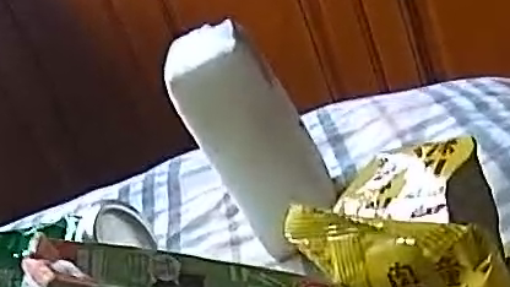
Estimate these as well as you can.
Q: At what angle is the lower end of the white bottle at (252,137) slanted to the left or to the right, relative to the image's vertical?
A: 30 degrees right.
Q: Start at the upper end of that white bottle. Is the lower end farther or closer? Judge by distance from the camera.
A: Farther.
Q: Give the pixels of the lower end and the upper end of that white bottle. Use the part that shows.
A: (313,244) and (189,32)
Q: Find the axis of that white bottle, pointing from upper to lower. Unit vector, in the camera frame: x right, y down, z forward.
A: [0.46, 0.82, 0.34]
